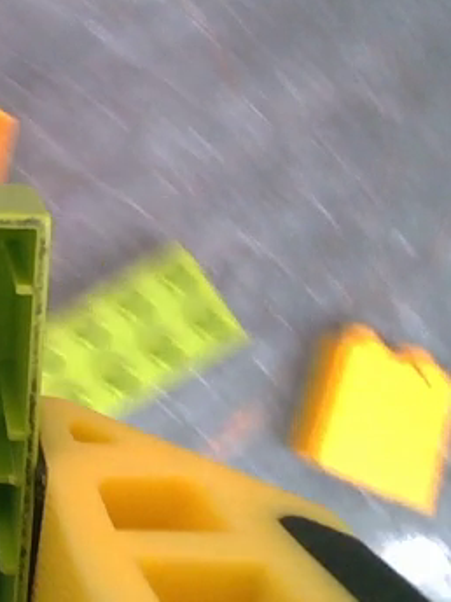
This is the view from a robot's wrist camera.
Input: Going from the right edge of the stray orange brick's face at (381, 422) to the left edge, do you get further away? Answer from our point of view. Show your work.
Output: Normal (right, down, forward): (0.37, -0.07, -0.93)
Result: No.
